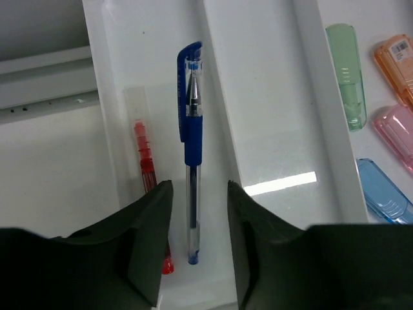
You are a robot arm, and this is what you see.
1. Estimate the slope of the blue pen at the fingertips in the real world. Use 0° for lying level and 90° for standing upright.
35°.
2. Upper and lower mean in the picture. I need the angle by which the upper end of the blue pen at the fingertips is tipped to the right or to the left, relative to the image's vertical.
2° to the left.
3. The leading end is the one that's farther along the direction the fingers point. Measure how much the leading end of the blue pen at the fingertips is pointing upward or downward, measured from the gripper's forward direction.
73° upward.
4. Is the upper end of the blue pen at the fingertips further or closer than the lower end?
Closer.
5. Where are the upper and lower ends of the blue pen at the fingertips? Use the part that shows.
column 189, row 42 and column 195, row 264
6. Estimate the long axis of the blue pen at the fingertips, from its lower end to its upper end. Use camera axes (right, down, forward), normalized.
[0.01, -0.84, -0.54]
